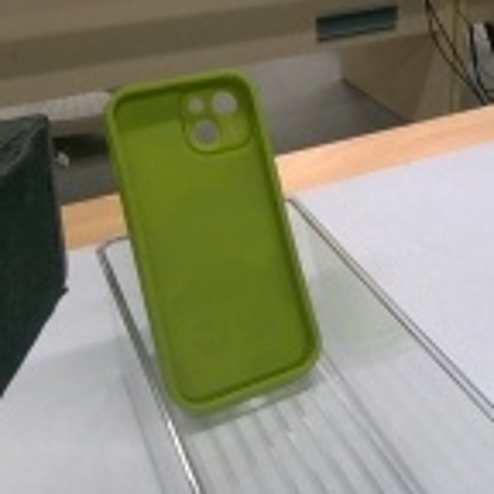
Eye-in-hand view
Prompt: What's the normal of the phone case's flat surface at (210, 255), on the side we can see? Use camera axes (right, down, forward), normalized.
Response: (0.24, -0.04, -0.97)

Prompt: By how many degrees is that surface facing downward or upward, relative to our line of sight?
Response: 1 deg upward

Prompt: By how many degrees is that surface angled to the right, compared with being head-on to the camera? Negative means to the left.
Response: 11

